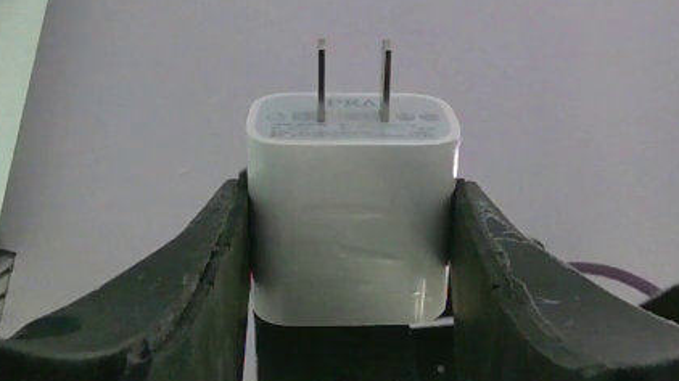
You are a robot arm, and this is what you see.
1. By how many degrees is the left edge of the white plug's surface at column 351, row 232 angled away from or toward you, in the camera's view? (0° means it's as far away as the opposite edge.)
4 degrees toward.
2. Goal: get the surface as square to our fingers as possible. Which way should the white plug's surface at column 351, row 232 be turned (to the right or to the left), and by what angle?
Turn it 5 degrees left.
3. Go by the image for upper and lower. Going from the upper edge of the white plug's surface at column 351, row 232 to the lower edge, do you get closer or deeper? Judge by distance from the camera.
Deeper.
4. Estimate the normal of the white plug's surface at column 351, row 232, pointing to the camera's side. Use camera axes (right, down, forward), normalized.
[0.05, 0.46, -0.89]
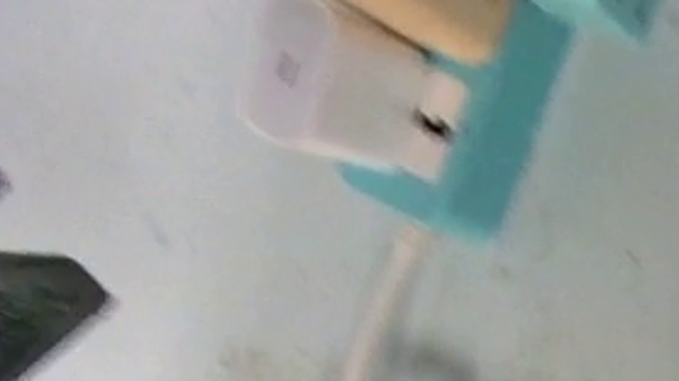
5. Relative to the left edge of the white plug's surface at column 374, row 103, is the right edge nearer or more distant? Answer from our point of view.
More distant.
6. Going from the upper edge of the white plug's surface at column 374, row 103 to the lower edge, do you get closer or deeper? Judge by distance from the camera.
Deeper.
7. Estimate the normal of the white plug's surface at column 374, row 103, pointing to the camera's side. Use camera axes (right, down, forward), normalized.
[0.60, 0.39, -0.70]
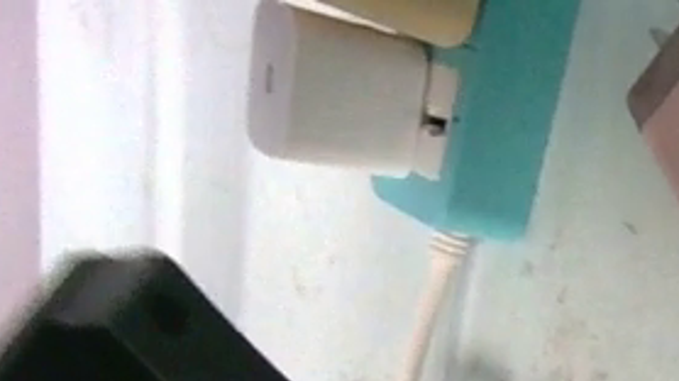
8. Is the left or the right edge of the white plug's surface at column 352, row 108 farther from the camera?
Right.
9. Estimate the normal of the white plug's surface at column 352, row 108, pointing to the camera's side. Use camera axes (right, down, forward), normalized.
[0.33, 0.26, -0.91]
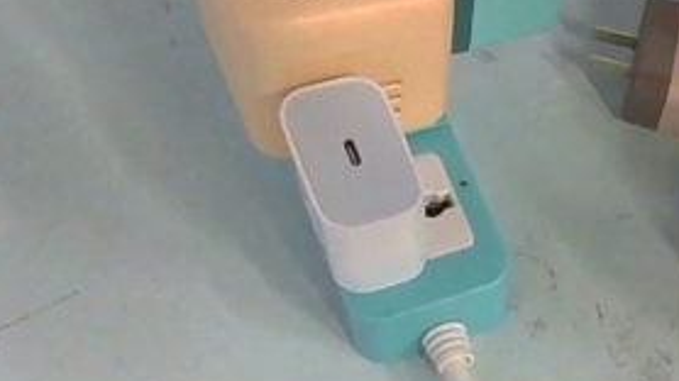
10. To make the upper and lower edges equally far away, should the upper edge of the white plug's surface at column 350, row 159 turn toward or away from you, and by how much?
Turn it 30 degrees toward me.
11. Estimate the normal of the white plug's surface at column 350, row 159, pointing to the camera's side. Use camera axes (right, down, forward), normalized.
[-0.10, -0.47, -0.88]
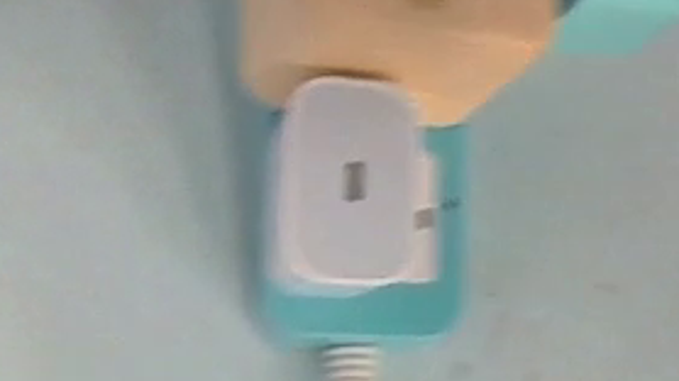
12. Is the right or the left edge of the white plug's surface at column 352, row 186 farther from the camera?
Right.
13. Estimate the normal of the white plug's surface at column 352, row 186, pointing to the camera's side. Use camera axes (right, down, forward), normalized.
[0.13, -0.19, -0.97]
